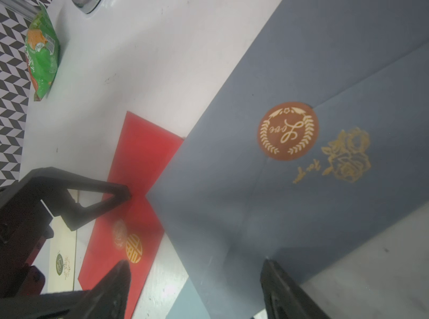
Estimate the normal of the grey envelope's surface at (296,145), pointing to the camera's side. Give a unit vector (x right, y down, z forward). (-0.49, -0.13, -0.86)
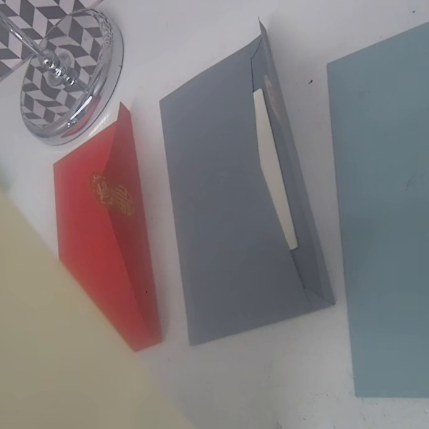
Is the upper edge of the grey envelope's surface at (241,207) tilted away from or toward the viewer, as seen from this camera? Away
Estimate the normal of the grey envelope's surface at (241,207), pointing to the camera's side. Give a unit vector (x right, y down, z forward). (-0.49, -0.33, -0.81)
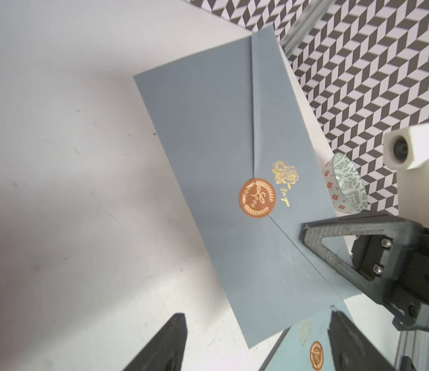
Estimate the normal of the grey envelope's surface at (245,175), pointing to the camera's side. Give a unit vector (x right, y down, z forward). (-0.05, -0.01, -1.00)
